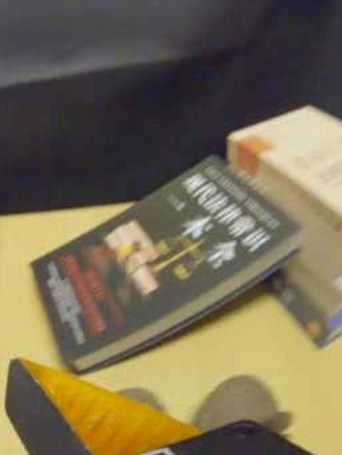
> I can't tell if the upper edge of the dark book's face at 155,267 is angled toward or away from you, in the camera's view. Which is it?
away
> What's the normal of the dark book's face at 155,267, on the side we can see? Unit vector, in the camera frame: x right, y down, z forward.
x=-0.26, y=-0.62, z=-0.74
